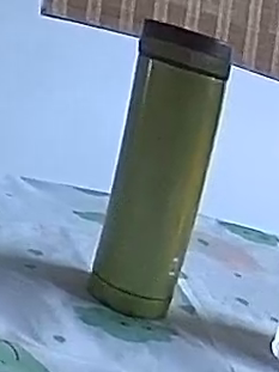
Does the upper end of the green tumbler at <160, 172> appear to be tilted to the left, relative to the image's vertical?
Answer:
Nope.
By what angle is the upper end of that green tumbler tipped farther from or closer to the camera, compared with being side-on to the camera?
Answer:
Closer to the camera by 10 deg.
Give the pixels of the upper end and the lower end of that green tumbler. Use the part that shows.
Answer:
<188, 29> and <122, 313>
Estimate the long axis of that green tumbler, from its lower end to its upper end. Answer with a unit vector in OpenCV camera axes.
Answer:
[0.27, -0.95, -0.19]
